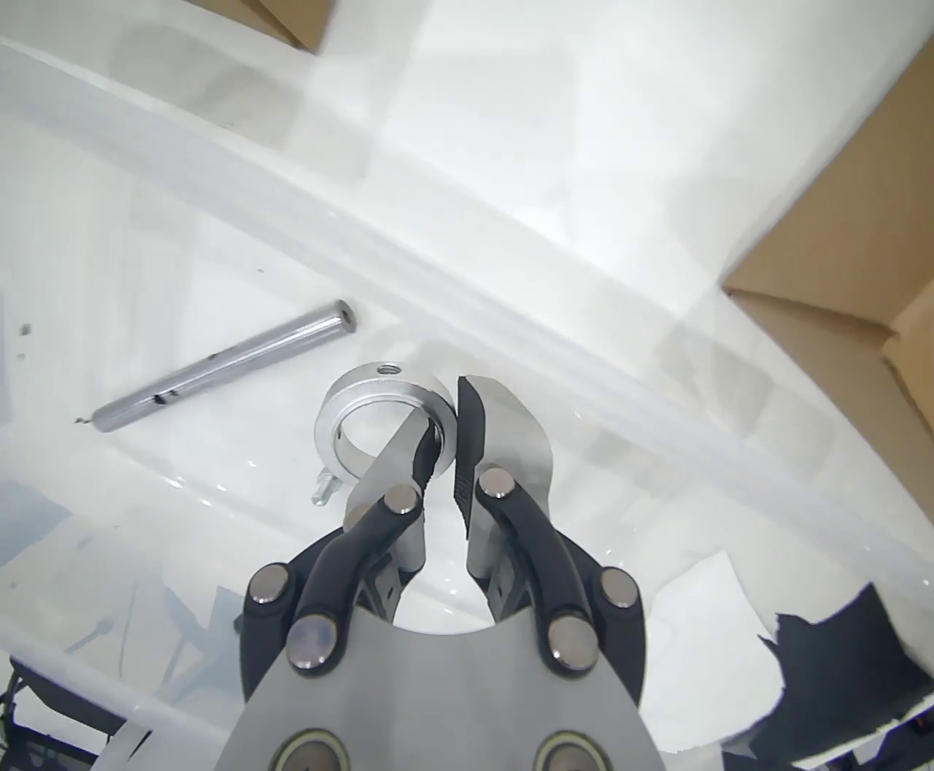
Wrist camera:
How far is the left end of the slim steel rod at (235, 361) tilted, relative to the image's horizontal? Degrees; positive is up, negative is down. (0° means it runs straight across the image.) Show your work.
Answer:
Ends: left (84, 431); right (352, 310)
Result: -24
